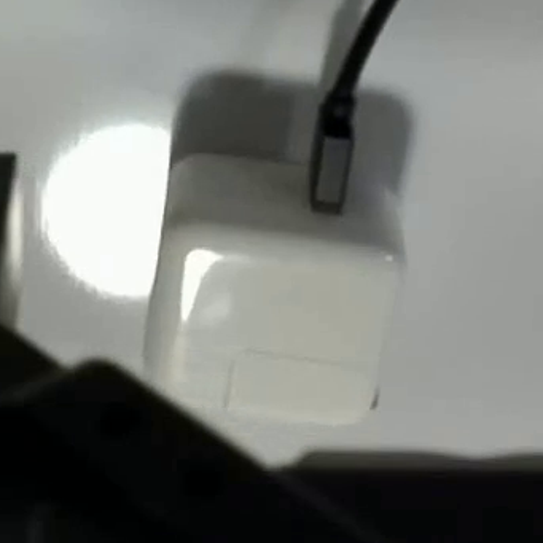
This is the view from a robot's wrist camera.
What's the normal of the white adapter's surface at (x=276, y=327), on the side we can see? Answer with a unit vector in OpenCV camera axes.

[-0.03, 0.56, -0.83]

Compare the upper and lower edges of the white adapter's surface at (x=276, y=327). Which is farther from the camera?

The lower edge

